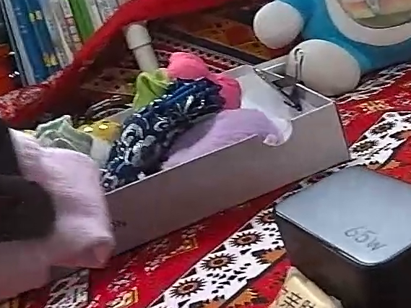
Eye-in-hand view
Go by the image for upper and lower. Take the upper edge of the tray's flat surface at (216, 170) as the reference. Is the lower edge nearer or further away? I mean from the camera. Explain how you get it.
Normal (right, down, forward): x=0.18, y=0.30, z=-0.94
Result: Further away.
